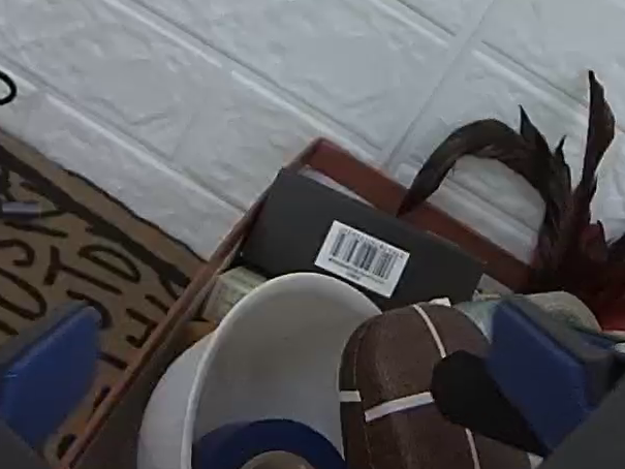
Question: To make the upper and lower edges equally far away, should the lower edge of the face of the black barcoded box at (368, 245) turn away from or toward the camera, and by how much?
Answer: turn it away from the camera by 1 deg

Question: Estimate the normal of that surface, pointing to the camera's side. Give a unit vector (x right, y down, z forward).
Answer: [-0.04, -0.03, -1.00]

